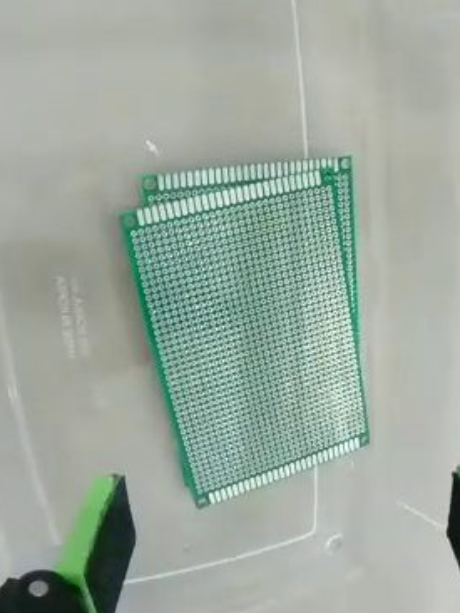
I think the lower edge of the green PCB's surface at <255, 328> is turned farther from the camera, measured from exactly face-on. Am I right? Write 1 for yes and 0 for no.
1

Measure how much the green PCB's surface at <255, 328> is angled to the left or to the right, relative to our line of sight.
To the right by 20°.

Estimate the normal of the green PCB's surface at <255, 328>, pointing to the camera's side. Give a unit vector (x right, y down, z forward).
[0.29, 0.23, -0.93]

